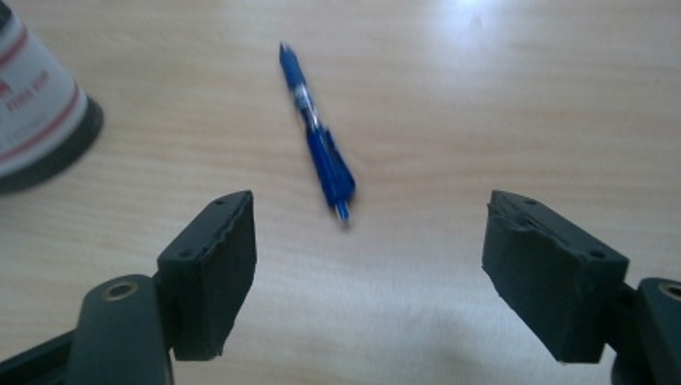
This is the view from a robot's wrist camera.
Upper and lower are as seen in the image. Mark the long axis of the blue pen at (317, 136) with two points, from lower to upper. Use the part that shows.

(350, 221) and (281, 44)

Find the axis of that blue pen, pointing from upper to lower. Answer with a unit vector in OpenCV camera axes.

x=0.31, y=0.78, z=-0.55

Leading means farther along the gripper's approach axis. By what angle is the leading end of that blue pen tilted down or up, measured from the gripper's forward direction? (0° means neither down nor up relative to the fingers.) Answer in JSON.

{"direction": "up", "degrees": 37}

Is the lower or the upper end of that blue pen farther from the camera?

upper

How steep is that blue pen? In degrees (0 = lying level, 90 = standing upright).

1°

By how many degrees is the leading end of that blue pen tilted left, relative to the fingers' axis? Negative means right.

22

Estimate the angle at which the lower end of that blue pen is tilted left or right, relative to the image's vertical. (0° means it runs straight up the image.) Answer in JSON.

{"direction": "right", "degrees": 21}

